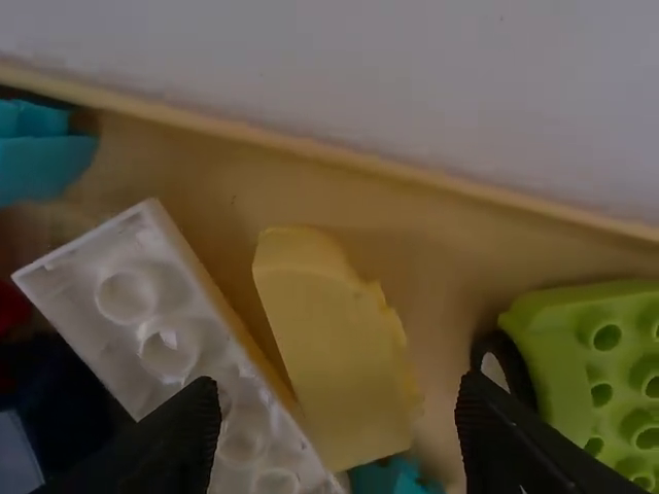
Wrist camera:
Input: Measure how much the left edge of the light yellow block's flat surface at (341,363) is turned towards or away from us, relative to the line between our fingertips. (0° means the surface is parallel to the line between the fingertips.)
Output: Towards us by 5 degrees.
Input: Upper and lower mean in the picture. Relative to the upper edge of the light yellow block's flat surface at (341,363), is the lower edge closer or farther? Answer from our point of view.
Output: Farther.
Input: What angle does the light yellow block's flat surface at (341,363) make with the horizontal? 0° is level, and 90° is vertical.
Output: 2 degrees.
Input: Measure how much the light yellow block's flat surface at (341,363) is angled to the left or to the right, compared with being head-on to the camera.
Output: To the right by 7 degrees.
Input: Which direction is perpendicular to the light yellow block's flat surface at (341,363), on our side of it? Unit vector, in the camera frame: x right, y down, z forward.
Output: x=0.07, y=0.28, z=-0.96
